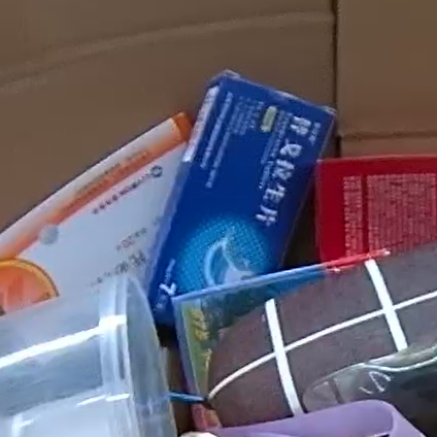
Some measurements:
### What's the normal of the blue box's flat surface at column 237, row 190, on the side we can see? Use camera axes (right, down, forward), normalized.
(0.30, 0.04, -0.95)

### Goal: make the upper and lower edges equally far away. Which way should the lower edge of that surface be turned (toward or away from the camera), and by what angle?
Turn it toward the camera by 1 degree

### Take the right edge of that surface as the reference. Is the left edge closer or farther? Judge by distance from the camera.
Closer

